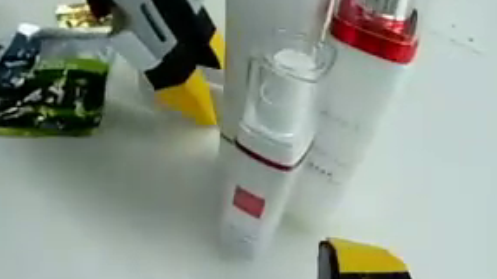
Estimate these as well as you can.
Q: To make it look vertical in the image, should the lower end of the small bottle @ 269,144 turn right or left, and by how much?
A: Turn it right by 16 degrees
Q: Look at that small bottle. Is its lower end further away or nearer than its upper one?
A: Further away
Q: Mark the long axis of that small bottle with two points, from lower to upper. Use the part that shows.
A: 233,252 and 296,33
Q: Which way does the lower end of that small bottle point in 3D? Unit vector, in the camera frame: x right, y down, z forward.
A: [-0.17, 0.75, 0.64]
